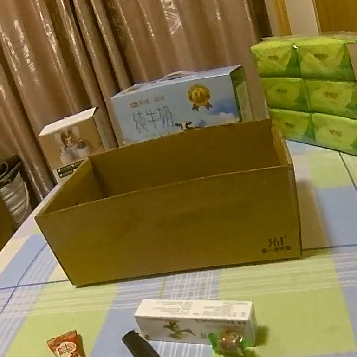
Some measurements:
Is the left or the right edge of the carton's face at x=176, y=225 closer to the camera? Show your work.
Normal (right, down, forward): [-0.13, 0.43, -0.89]
Result: right
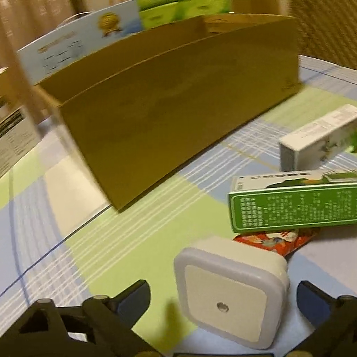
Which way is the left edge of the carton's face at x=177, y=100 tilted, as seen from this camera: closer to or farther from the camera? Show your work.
Normal (right, down, forward): [0.59, 0.42, -0.69]
Result: closer
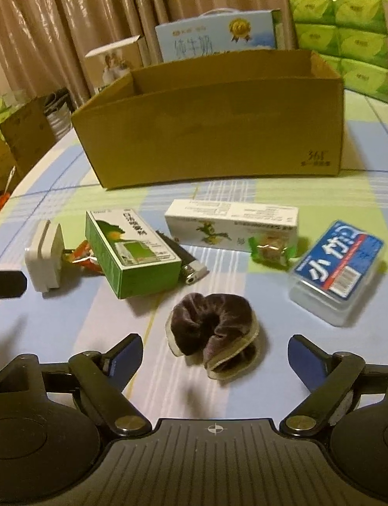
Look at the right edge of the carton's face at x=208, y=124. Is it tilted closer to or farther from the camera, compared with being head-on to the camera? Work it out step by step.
Normal (right, down, forward): [-0.17, 0.77, -0.62]
Result: closer
